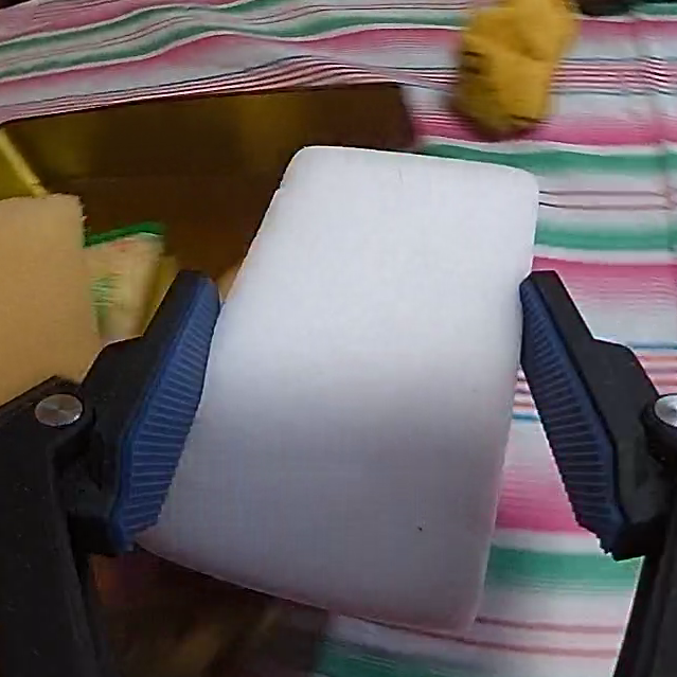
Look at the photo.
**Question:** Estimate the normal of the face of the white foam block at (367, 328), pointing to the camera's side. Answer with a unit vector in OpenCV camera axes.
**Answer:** x=-0.06, y=-0.48, z=-0.87

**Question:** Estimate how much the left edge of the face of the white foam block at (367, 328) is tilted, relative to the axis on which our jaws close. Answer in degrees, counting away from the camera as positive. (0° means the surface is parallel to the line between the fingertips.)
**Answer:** 2

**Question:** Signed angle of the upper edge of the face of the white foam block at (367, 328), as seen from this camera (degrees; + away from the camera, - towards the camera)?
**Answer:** 30

